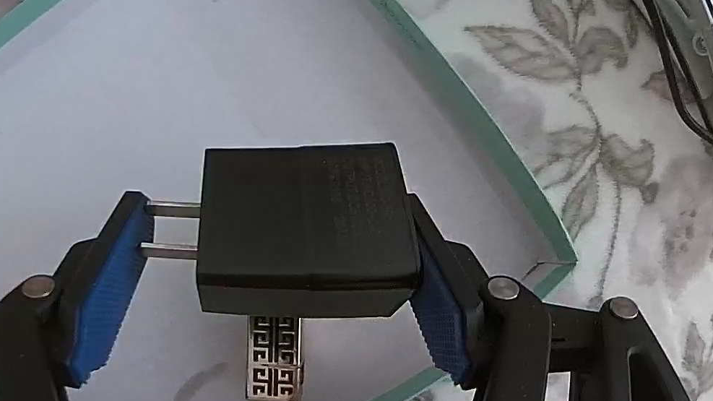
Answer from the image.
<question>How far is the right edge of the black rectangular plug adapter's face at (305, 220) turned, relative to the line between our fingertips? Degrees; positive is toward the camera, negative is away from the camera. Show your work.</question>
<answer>Normal (right, down, forward): x=0.14, y=-0.51, z=-0.85
Line between the fingertips: x=0.98, y=-0.03, z=0.21
Result: 2</answer>
